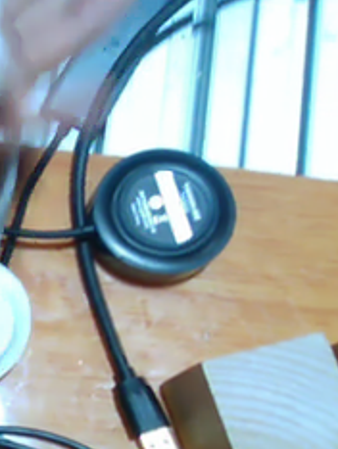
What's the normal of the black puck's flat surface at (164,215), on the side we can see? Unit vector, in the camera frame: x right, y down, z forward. x=0.25, y=-0.37, z=-0.89
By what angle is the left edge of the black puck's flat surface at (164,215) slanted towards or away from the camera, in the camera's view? Towards the camera by 15°.
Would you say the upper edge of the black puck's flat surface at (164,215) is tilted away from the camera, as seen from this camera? Yes.
